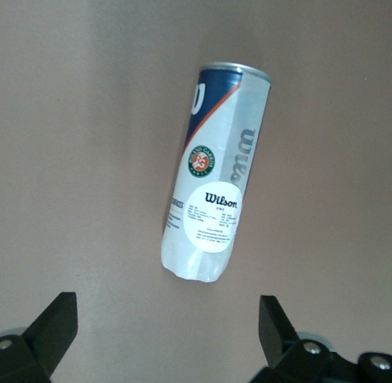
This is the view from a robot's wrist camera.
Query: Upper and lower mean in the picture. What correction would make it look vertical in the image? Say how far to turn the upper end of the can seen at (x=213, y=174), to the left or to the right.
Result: turn it 13 degrees to the left
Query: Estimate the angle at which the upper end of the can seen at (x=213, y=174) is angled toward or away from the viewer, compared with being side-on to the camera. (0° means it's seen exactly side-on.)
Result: 2 degrees toward the viewer
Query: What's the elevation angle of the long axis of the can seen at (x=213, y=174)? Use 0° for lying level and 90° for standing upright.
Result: 0 degrees
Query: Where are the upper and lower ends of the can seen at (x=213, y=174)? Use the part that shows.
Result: (x=238, y=64) and (x=189, y=279)
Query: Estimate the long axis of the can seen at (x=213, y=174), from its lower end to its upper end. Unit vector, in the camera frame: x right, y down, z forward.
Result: x=0.22, y=-0.97, z=-0.10
